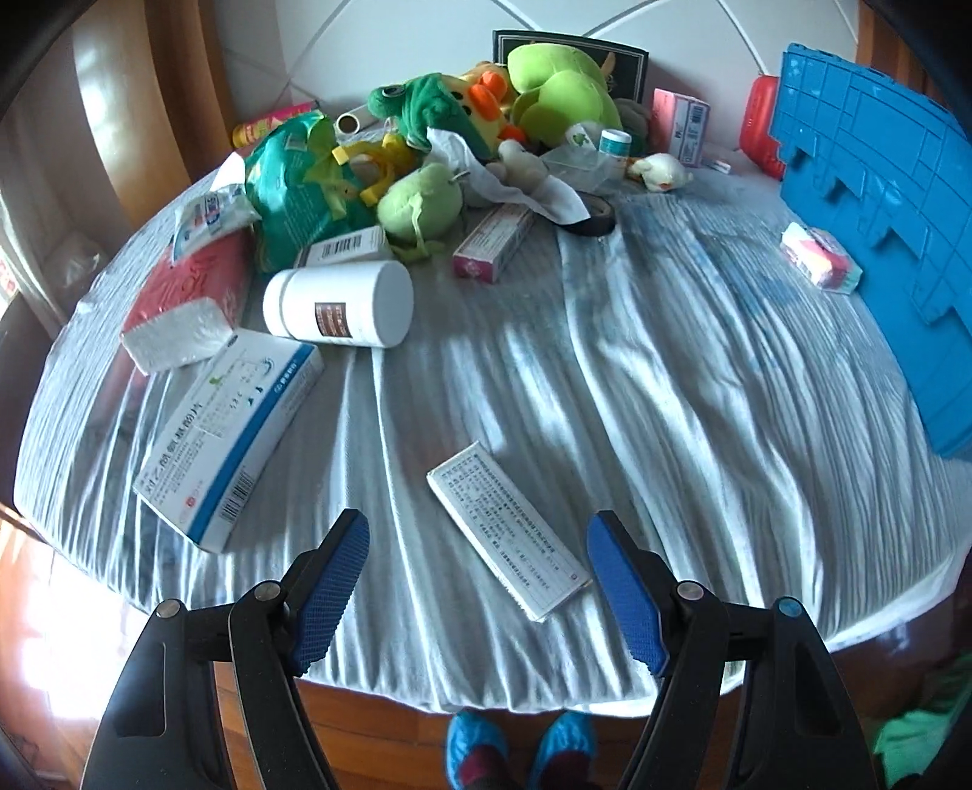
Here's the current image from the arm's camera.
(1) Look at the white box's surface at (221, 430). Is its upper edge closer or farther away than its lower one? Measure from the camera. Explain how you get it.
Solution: Normal (right, down, forward): x=0.04, y=-0.59, z=-0.81
Result: farther away
